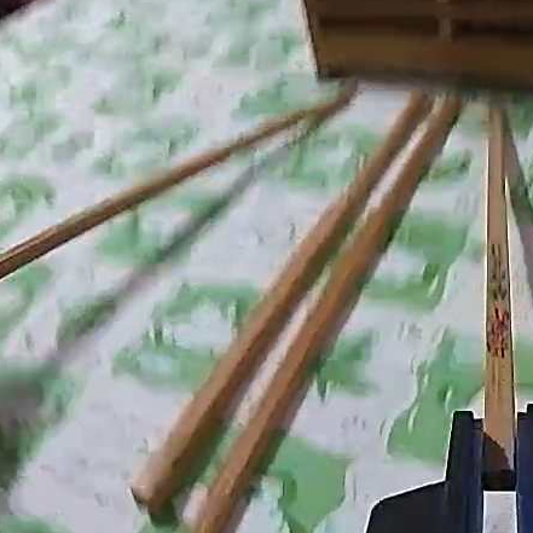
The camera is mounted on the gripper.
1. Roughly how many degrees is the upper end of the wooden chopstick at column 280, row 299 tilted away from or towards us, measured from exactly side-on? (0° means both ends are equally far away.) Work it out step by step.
Ends: upper column 427, row 97; lower column 144, row 506
Axis, lower to upper (right, down, forward): (0.48, -0.63, 0.61)
Result: away from us by 41°
